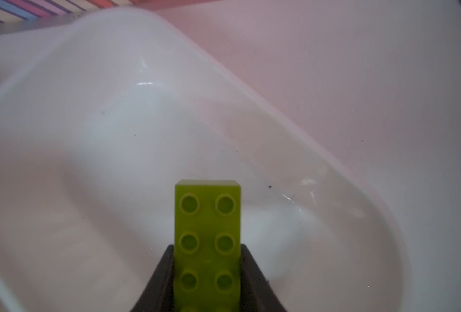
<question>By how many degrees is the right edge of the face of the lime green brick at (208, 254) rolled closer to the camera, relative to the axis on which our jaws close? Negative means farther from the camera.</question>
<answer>0</answer>
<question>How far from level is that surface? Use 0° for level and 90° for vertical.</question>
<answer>4 degrees</answer>
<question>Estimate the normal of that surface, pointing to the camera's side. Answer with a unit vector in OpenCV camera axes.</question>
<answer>[0.16, -0.12, -0.98]</answer>
